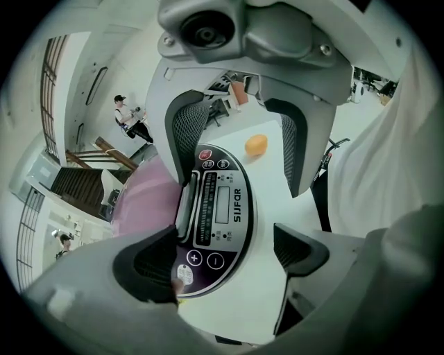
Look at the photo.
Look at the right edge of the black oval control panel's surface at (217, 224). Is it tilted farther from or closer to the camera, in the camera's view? Closer.
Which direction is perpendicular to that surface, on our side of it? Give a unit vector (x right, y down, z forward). x=-0.12, y=-0.49, z=-0.86
